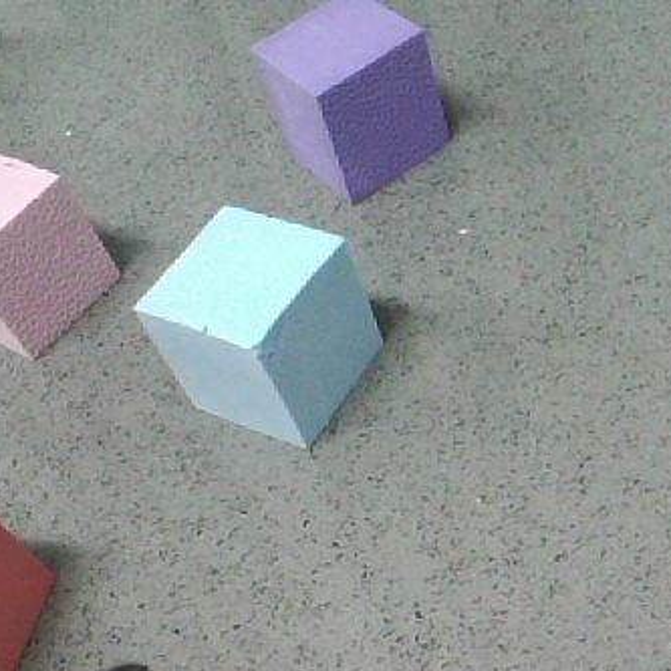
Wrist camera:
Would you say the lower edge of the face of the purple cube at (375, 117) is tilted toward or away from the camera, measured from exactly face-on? Away
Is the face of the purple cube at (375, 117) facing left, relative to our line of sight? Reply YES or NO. NO
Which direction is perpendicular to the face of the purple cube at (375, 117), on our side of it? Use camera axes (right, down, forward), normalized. (0.53, 0.49, -0.69)
